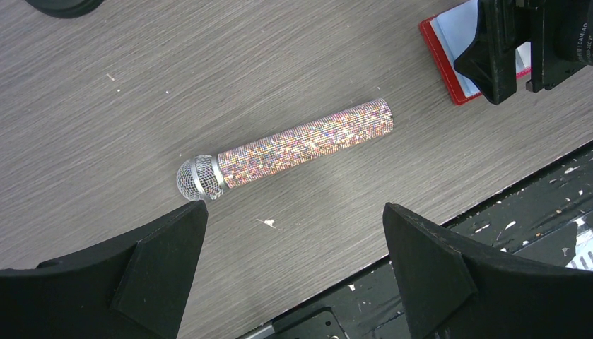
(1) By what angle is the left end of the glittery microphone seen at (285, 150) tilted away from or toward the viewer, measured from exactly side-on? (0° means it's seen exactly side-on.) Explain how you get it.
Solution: Ends: left (179, 189); right (391, 113)
Axis, right to left (right, down, forward): x=-0.94, y=0.34, z=-0.02
Result: 0 degrees
